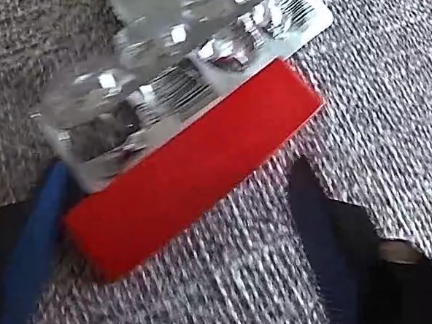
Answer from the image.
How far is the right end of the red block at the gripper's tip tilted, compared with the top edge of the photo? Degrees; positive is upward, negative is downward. 39
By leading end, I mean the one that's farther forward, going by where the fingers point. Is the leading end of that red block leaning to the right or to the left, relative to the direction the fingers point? to the right
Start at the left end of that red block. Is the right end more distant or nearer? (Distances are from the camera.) more distant
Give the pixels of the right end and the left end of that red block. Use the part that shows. (306, 80) and (85, 257)
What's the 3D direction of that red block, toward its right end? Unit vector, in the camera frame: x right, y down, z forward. (0.75, -0.62, 0.25)
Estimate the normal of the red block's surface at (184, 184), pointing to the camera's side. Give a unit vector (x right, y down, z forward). (0.23, -0.11, -0.97)
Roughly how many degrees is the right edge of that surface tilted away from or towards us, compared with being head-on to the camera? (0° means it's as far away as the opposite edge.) 9° away from us
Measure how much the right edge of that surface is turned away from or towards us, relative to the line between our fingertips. 8° away from us
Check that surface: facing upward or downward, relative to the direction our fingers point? upward
